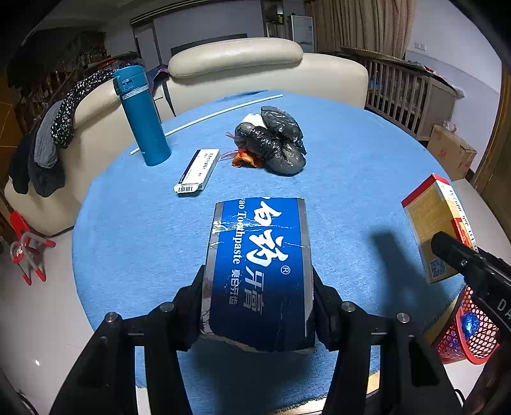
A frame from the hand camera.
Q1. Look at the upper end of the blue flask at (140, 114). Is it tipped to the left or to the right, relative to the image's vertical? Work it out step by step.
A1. Ends: upper (125, 65); lower (160, 163)
Result: Left.

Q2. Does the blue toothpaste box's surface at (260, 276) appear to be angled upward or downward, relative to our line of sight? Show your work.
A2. Normal (right, down, forward): (-0.02, -0.62, -0.79)
Result: Up.

